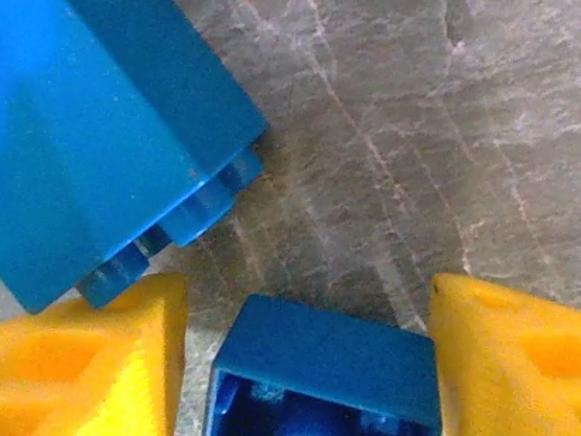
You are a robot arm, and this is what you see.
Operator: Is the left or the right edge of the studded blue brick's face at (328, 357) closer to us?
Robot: The left edge.
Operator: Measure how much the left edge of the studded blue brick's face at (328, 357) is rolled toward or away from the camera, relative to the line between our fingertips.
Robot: Toward the camera by 6 degrees.
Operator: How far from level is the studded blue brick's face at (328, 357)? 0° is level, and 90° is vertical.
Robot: 81 degrees.
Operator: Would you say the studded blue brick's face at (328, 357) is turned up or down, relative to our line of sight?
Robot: Up.
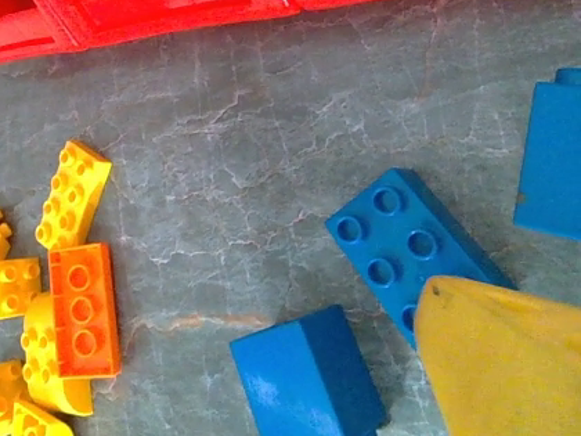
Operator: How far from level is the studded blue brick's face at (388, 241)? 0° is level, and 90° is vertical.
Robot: 2 degrees.
